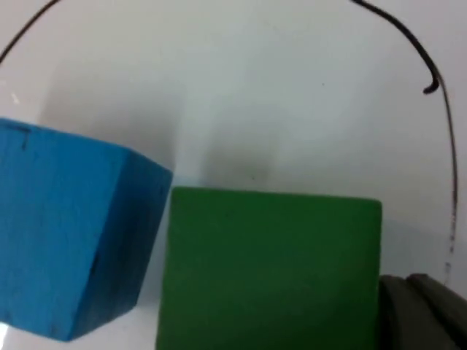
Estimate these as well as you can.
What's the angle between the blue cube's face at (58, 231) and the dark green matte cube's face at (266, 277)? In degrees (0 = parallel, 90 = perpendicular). 7 degrees
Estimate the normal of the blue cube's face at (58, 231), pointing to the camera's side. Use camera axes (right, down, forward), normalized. [-0.05, -0.15, -0.99]
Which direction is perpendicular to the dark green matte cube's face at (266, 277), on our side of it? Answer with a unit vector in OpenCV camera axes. [-0.06, -0.27, -0.96]
